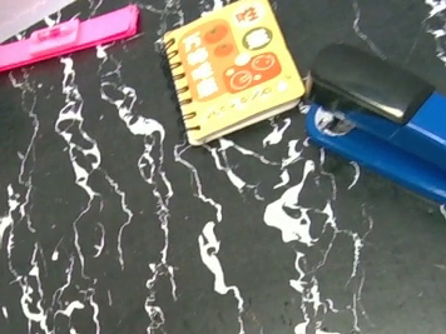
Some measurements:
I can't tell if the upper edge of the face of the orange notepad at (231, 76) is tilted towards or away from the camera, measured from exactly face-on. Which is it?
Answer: away
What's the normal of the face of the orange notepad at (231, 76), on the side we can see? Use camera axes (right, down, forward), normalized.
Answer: [-0.23, -0.51, -0.83]
